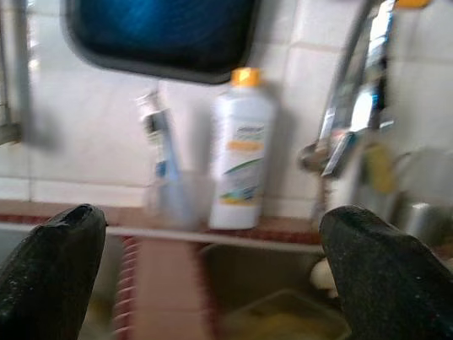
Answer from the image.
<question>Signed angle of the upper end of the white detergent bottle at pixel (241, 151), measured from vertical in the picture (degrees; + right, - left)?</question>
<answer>4</answer>
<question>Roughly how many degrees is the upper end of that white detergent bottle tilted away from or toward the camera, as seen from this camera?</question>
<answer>6° toward</answer>
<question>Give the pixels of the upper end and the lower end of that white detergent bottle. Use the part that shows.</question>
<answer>(247, 67) and (235, 230)</answer>
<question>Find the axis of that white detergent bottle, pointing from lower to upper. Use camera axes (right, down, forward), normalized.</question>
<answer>[0.06, -0.99, -0.16]</answer>
